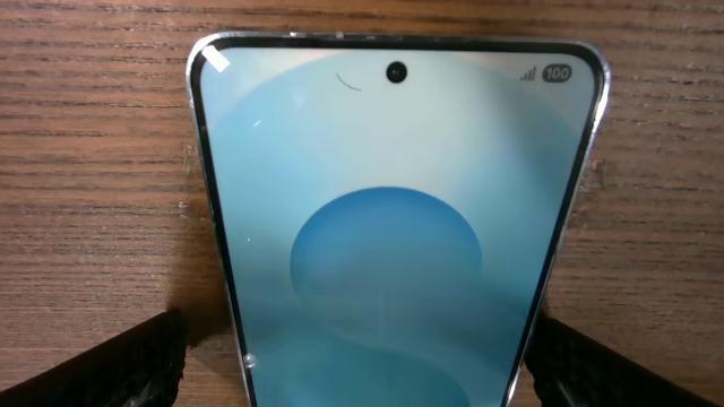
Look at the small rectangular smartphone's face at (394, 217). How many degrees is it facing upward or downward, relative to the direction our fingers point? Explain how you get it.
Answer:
Normal (right, down, forward): [0.00, 0.43, -0.90]
Fingers: [0.01, -0.44, 0.90]
Result: 0°
